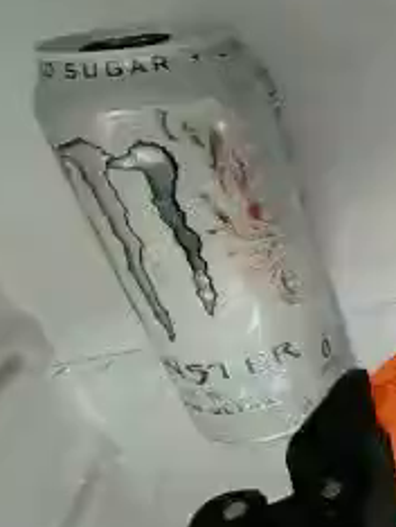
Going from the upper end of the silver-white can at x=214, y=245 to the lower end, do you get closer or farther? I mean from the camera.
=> farther
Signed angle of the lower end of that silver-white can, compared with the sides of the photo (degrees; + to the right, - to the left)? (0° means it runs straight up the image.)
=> 23
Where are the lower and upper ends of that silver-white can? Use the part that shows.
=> x=295, y=436 and x=124, y=26
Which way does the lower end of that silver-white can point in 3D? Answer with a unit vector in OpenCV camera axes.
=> (0.32, 0.86, 0.40)
